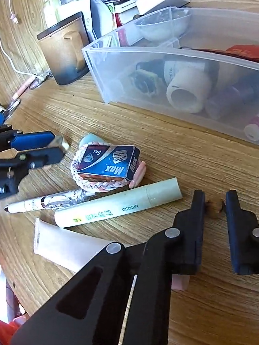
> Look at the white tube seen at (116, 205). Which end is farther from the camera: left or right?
Left.
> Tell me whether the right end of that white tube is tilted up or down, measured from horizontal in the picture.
Up.
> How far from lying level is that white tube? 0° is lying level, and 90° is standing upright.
1 degree.
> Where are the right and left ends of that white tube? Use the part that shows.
(179, 187) and (55, 221)
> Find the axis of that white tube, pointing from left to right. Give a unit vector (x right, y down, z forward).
[0.93, -0.28, -0.23]
